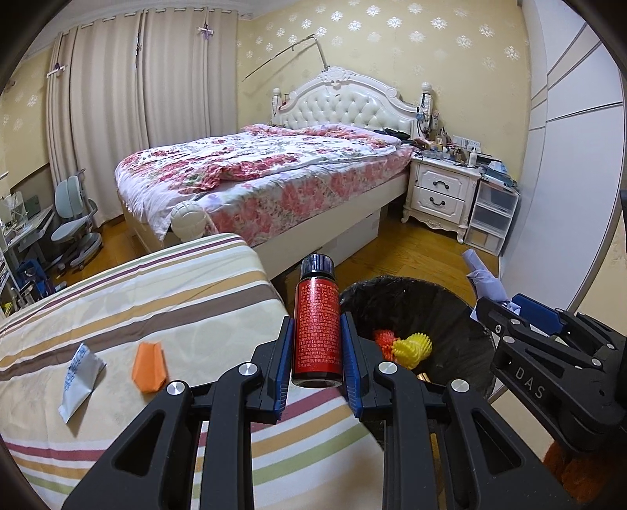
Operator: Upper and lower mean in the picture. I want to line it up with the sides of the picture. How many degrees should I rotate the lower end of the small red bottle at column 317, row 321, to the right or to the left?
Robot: turn it 1 deg left
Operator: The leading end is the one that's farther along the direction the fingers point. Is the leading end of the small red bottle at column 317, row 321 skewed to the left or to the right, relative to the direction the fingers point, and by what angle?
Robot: 1 deg left
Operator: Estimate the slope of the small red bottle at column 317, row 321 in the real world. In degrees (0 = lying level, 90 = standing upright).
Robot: 15 deg
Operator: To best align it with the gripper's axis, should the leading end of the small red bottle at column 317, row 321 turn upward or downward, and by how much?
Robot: turn it 36 deg down
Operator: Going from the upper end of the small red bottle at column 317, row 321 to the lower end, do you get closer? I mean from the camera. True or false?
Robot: true
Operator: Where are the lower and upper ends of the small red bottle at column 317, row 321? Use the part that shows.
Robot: column 318, row 388 and column 316, row 253
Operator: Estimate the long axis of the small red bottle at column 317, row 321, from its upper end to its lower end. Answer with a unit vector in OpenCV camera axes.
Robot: x=0.00, y=0.76, z=-0.65
